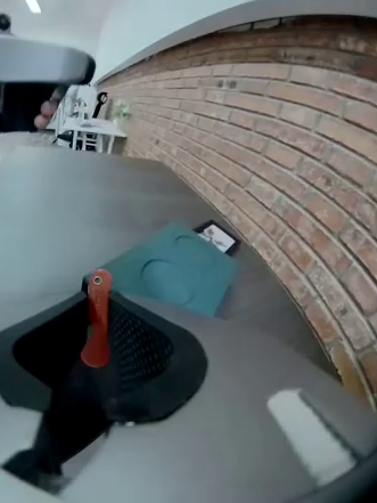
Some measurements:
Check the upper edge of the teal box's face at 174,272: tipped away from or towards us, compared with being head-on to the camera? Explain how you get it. Normal (right, down, forward): [0.45, -0.66, -0.60]
Result: away
